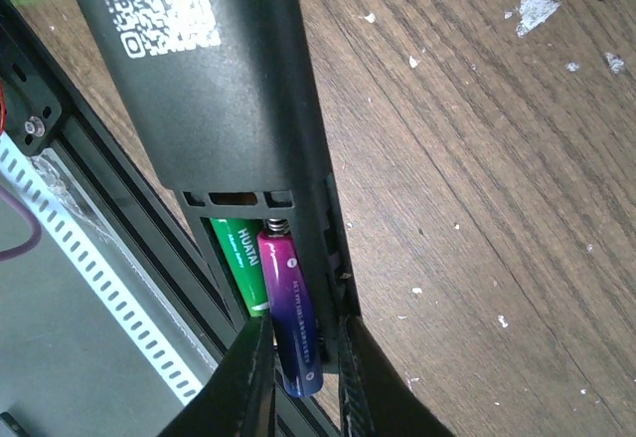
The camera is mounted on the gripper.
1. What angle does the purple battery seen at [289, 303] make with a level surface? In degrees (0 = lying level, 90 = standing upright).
8 deg
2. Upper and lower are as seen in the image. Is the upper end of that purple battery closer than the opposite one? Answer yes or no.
yes
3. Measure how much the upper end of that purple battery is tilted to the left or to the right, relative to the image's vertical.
to the left by 12 deg
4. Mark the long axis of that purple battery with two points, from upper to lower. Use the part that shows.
[271, 218] and [309, 396]
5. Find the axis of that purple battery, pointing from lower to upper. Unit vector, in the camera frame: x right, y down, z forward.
x=-0.14, y=-0.89, z=-0.44
